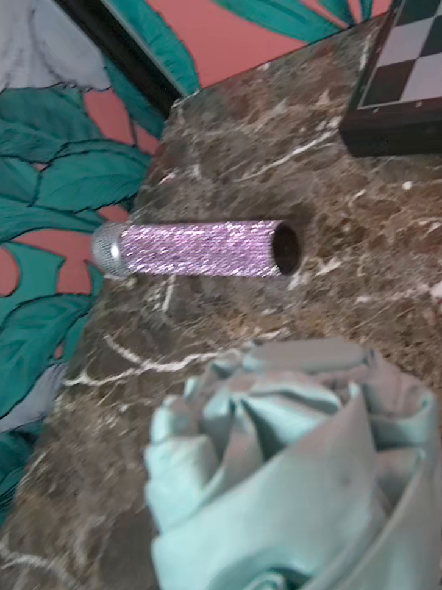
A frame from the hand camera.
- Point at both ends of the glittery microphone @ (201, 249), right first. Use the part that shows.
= (299, 246) and (92, 253)
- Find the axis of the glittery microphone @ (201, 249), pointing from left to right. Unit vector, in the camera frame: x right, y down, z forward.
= [0.69, 0.02, -0.73]
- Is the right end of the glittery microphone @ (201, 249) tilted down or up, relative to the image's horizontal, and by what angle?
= 2° up
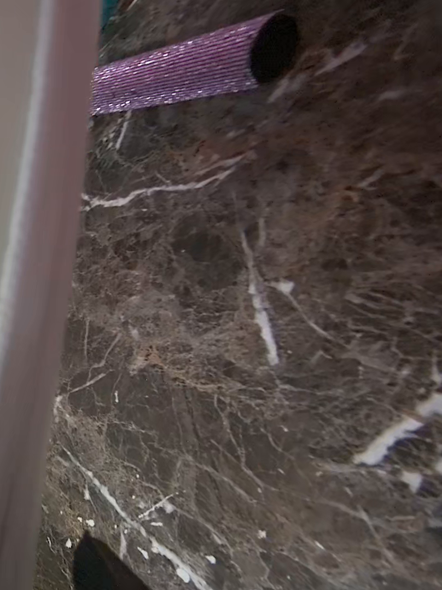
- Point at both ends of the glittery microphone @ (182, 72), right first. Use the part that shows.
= (298, 43) and (91, 95)
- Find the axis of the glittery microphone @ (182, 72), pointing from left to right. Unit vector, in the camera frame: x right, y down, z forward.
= [0.73, 0.33, -0.60]
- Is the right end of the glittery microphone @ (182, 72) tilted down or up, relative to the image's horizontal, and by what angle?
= 14° up
